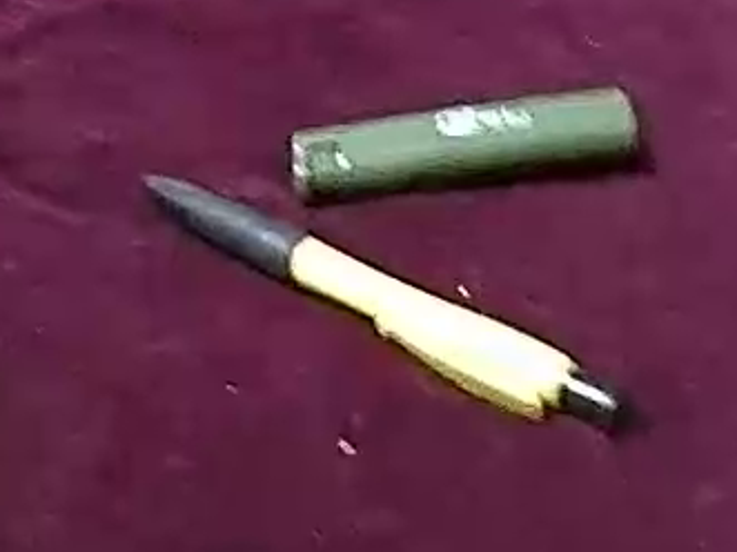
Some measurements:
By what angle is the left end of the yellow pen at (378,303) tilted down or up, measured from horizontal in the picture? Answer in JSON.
{"direction": "up", "degrees": 27}
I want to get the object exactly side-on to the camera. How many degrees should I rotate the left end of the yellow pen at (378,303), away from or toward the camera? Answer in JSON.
{"turn": "toward", "degrees": 33}
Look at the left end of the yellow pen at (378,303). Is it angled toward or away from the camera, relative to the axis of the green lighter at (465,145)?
Away
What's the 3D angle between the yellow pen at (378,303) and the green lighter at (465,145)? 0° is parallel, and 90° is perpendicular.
45 degrees
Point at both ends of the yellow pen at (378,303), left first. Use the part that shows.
(145,180) and (617,423)
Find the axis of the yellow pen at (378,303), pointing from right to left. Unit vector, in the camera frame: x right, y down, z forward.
[-0.76, -0.37, 0.53]
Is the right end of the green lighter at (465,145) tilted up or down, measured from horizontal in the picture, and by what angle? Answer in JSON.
{"direction": "up", "degrees": 8}
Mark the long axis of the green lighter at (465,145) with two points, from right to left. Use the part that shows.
(643,124) and (290,173)
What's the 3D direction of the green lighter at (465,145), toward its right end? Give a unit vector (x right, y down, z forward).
[0.99, -0.14, -0.02]
